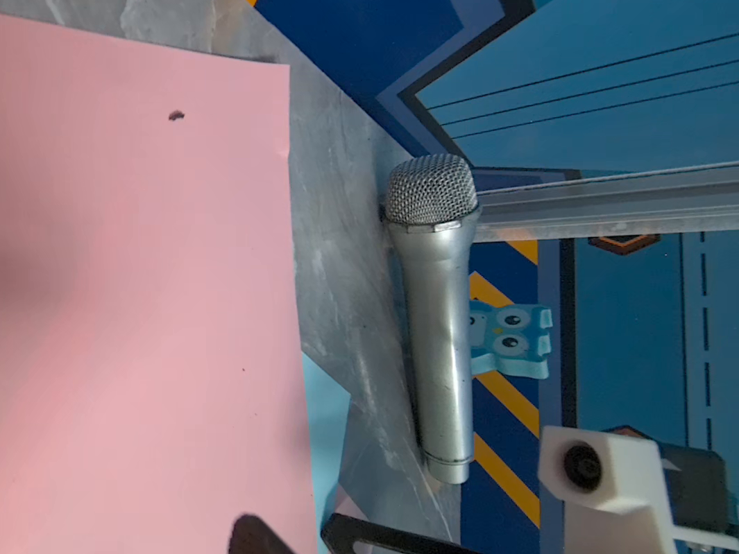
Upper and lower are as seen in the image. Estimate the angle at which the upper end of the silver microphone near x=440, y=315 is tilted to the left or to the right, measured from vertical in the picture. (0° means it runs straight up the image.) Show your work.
Ends: upper x=432, y=155; lower x=448, y=483
Result: left by 3°

